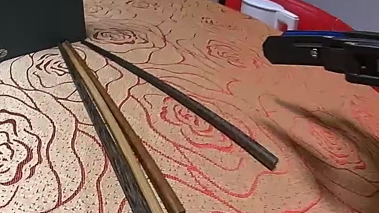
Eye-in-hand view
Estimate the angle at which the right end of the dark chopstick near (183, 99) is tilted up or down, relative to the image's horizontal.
33° down.
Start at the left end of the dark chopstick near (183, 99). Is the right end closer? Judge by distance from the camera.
Yes.
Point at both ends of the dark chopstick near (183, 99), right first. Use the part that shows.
(276, 165) and (83, 41)
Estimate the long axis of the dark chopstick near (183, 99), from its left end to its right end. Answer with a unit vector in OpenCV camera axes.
x=0.72, y=0.46, z=-0.51
